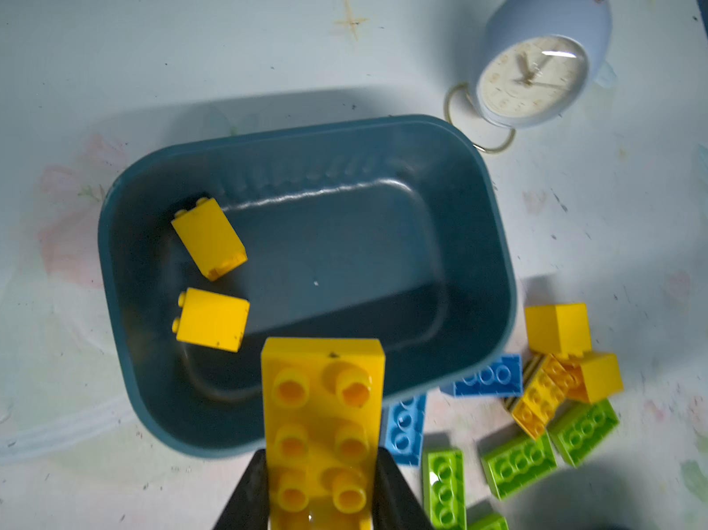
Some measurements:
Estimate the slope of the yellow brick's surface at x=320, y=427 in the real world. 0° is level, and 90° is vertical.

20°

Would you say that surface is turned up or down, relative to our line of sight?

Down

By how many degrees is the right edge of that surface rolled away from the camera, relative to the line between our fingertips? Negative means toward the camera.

-2

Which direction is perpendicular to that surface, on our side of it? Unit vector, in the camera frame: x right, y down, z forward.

(0.08, 0.13, -0.99)

